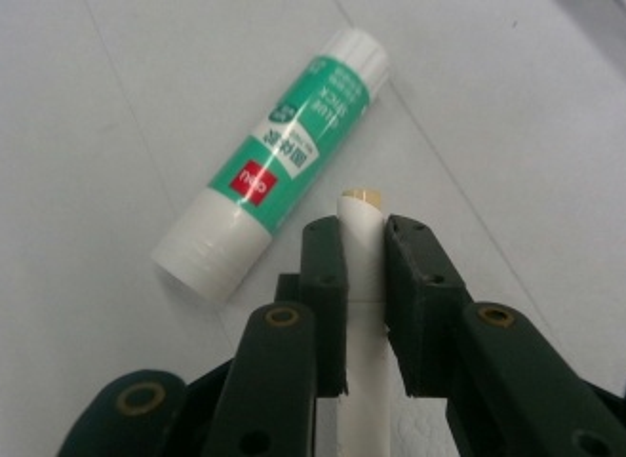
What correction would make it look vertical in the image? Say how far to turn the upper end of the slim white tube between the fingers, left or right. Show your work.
Ends: upper (359,189); lower (371,456)
Result: Turn it 3 degrees right.
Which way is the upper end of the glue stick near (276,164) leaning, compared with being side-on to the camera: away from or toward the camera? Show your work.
Ends: upper (371,36); lower (185,288)
Axis, lower to upper (right, down, forward): x=0.54, y=-0.81, z=0.23
Result: Away from the camera.
